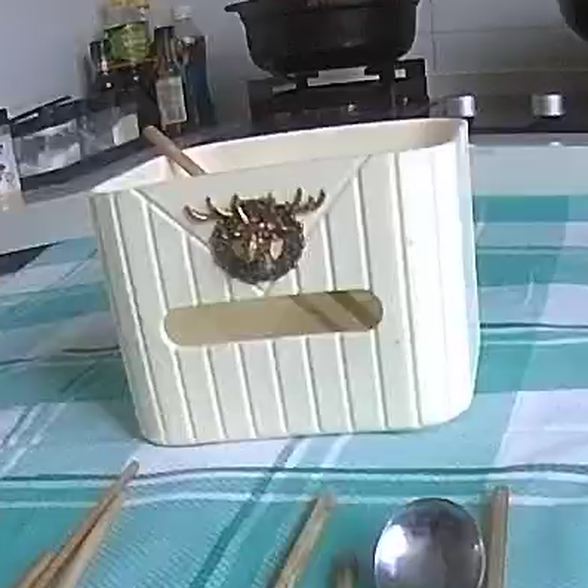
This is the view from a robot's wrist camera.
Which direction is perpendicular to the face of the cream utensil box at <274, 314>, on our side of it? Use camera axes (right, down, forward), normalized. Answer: [-0.22, 0.31, -0.93]
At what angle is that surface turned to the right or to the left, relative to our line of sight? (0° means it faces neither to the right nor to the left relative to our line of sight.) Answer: Left by 14°.
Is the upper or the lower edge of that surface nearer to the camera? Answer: Upper.
